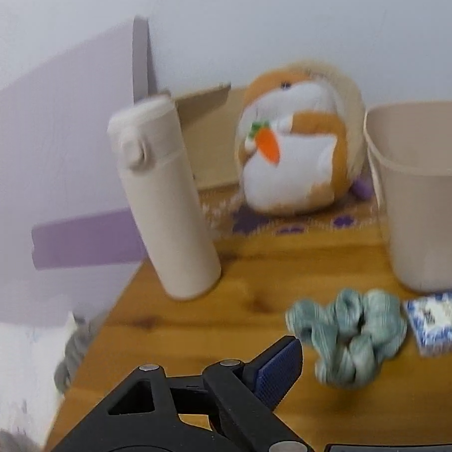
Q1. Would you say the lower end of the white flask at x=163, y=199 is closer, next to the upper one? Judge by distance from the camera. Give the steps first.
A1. Ends: lower x=198, y=295; upper x=138, y=101
Axis, upper to lower (right, down, forward): (0.24, 0.83, 0.51)
Result: no

